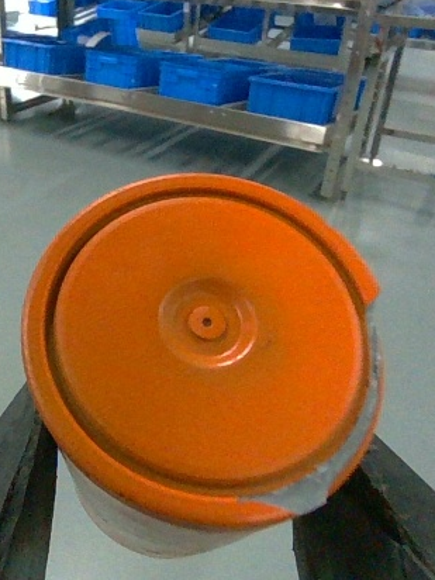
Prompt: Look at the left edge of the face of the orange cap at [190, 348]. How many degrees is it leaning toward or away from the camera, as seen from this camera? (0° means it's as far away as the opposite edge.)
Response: 7 degrees toward the camera

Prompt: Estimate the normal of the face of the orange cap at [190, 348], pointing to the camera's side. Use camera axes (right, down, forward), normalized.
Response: (0.16, -0.17, -0.97)

